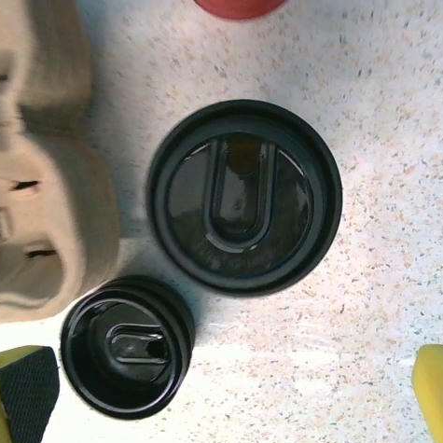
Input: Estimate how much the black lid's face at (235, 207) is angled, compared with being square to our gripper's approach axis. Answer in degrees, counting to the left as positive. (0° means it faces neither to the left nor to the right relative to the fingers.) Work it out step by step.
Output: Normal (right, down, forward): x=-0.15, y=0.18, z=-0.97
Fingers: x=0.02, y=-0.43, z=0.90
Result: 8
